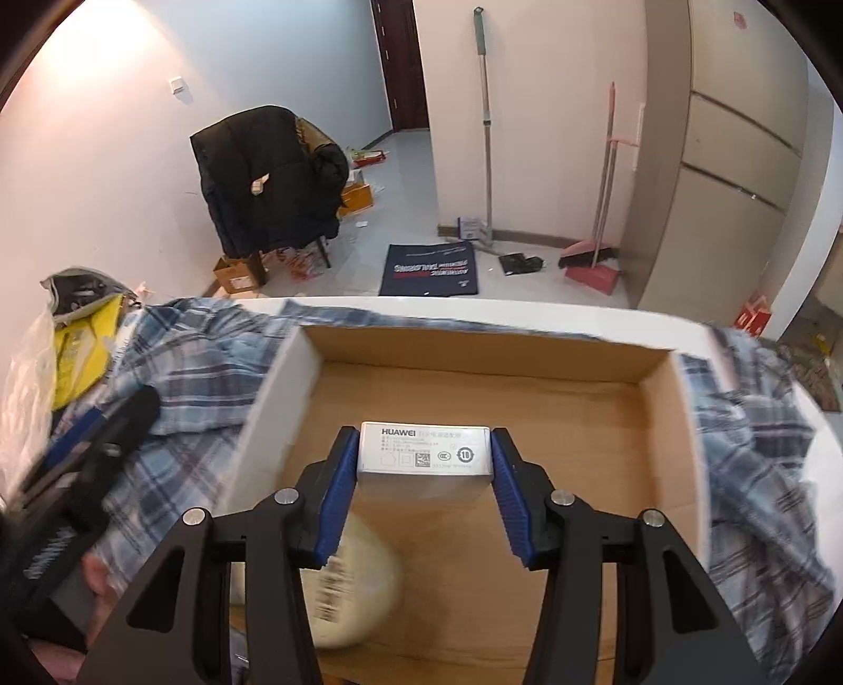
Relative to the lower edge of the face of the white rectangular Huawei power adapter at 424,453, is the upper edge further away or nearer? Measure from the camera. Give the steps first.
Normal (right, down, forward): x=0.09, y=-0.63, z=-0.77
Result: further away
